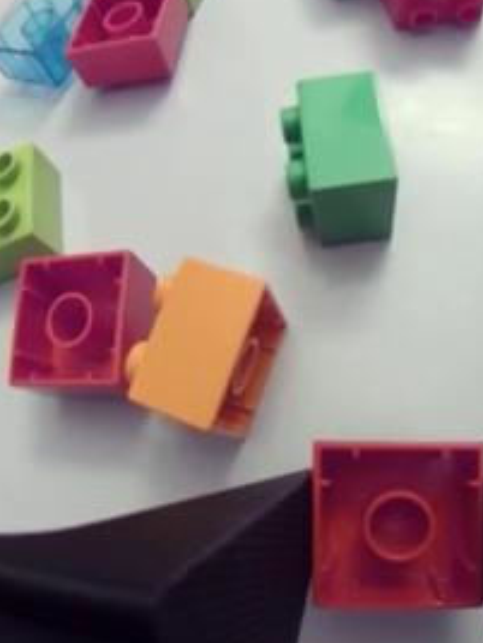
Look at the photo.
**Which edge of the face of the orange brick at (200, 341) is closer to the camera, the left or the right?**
the right edge

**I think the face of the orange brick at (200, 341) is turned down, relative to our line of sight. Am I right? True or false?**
false

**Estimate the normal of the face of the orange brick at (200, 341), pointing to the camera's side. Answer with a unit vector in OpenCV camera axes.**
[-0.21, -0.29, -0.94]

